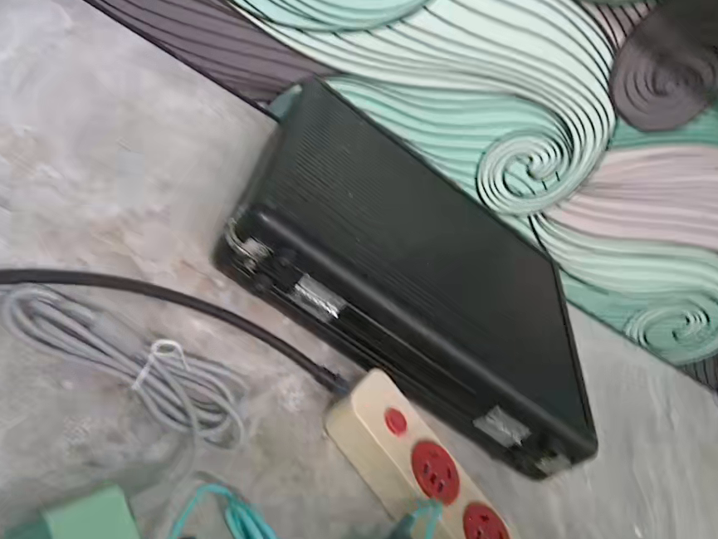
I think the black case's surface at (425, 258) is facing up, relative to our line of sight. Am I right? Yep
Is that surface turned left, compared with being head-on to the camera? Nope
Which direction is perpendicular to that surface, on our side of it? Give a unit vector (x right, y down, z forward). [0.60, -0.56, -0.57]
